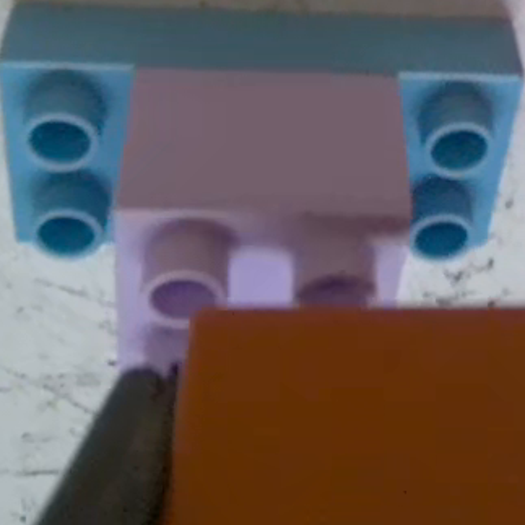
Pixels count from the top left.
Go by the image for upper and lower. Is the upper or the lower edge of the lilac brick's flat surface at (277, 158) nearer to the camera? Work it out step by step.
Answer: Normal (right, down, forward): [0.02, -0.52, -0.85]
Result: Lower.
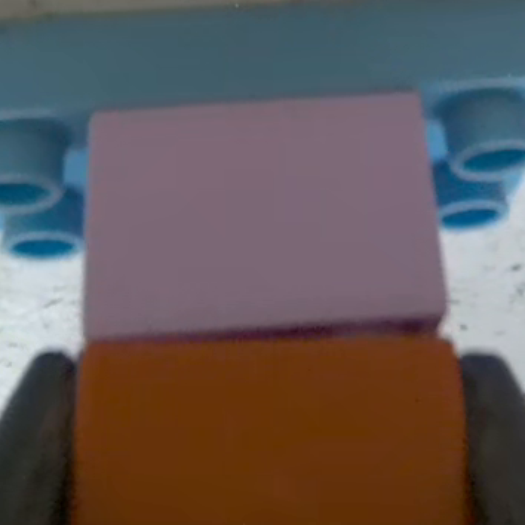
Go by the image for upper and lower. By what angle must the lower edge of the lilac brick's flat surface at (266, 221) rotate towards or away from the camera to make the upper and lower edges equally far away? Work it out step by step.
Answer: Normal (right, down, forward): [0.00, -0.37, -0.93]
Result: Turn it away from the camera by 23 degrees.
